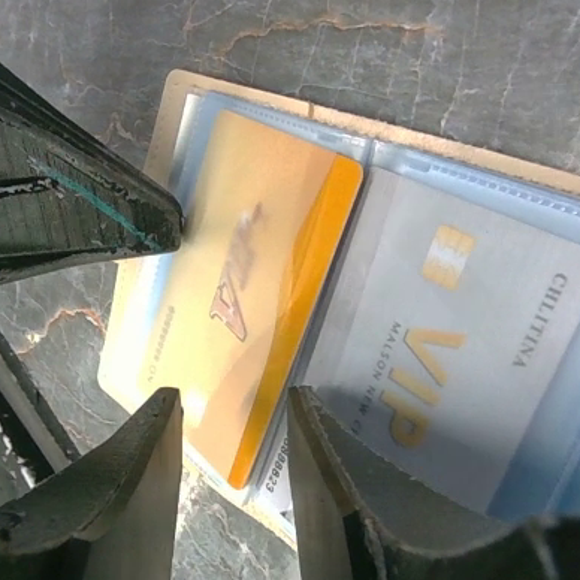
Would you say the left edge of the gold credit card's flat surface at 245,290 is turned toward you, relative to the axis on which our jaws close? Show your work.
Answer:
Normal (right, down, forward): x=-0.66, y=-0.02, z=-0.75
Line between the fingertips: x=1.00, y=0.00, z=0.07
Result: No.
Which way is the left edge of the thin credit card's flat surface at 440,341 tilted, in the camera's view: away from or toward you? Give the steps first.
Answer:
Normal (right, down, forward): x=-0.66, y=0.01, z=-0.75
Result: Away from me.
